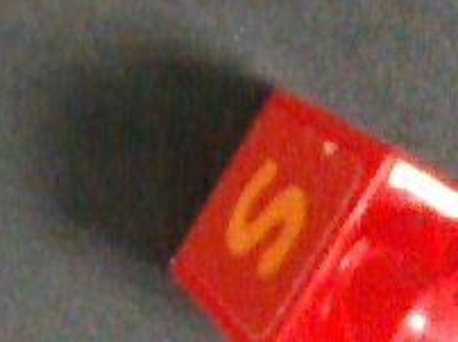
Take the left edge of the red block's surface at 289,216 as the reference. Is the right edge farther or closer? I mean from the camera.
Closer
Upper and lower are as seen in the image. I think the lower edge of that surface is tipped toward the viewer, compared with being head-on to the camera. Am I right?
Yes
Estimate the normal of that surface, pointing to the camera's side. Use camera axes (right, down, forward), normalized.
(-0.80, -0.45, -0.40)
